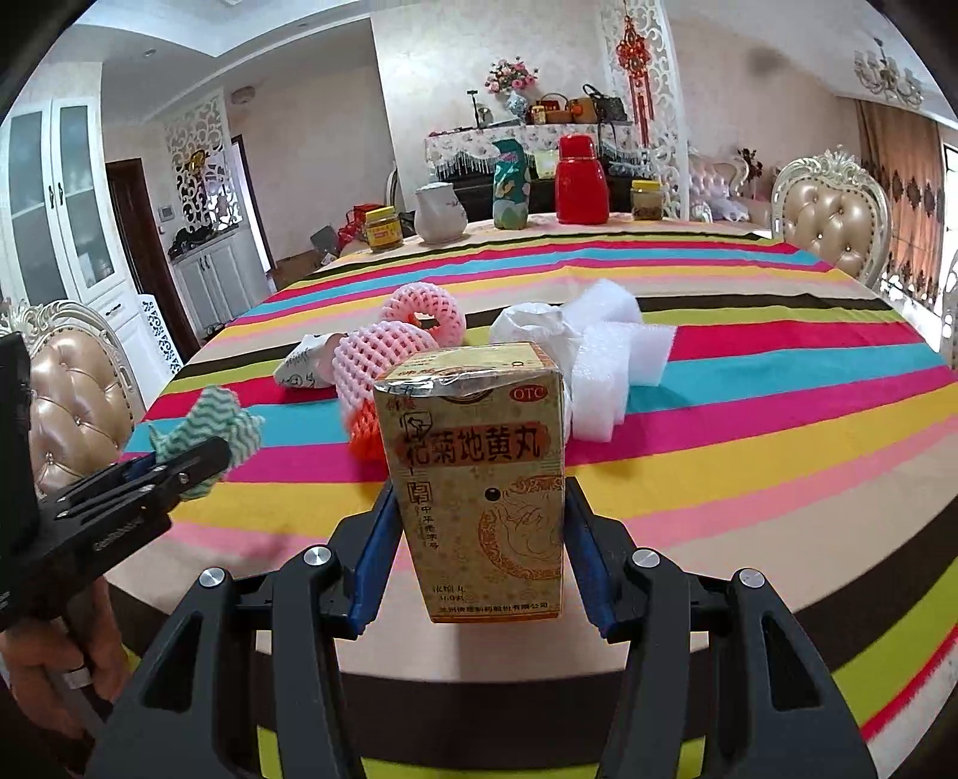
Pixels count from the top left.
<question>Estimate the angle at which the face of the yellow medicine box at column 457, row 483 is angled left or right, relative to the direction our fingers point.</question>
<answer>4° left</answer>
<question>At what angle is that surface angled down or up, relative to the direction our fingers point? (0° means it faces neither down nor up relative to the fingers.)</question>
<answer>1° down</answer>
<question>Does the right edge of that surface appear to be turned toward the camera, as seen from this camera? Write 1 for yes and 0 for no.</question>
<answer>1</answer>
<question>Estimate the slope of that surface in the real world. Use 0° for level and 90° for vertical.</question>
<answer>70°</answer>
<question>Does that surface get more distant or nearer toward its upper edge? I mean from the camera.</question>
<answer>nearer</answer>
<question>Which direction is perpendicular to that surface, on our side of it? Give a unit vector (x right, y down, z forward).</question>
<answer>(-0.07, 0.25, -0.96)</answer>
